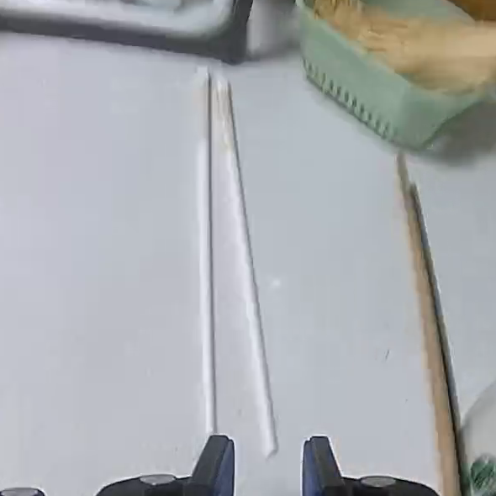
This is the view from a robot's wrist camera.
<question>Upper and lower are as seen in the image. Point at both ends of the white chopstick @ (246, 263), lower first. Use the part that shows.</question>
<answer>(273, 455) and (220, 71)</answer>
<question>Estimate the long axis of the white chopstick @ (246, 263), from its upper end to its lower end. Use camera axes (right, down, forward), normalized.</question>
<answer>x=0.12, y=0.81, z=-0.57</answer>
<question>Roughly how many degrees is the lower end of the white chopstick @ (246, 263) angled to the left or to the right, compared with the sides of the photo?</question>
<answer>right by 8°</answer>
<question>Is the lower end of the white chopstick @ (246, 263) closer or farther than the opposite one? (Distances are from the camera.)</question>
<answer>closer</answer>
